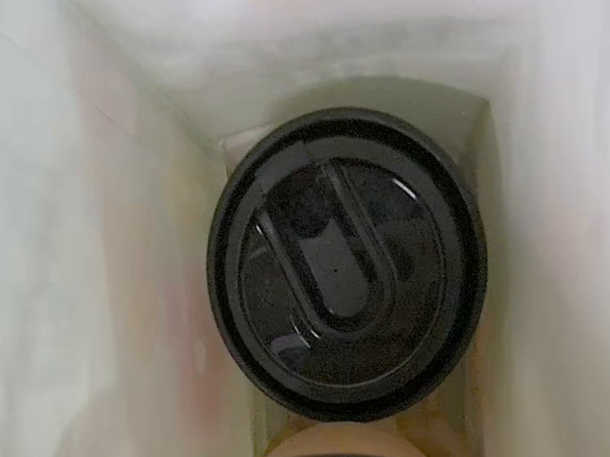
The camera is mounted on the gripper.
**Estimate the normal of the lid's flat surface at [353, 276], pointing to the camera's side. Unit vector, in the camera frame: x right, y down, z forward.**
x=-0.07, y=-0.08, z=-0.99

